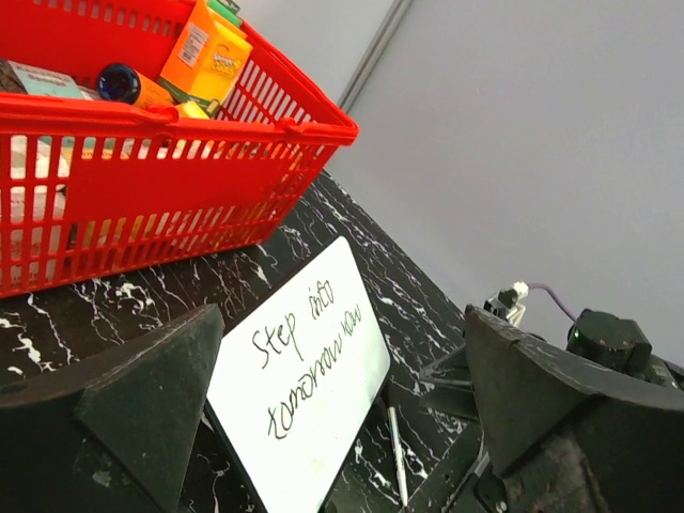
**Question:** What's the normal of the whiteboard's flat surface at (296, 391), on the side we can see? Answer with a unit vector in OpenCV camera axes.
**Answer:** (0.86, -0.18, -0.48)

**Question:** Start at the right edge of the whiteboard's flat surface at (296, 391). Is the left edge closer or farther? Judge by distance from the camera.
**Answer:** closer

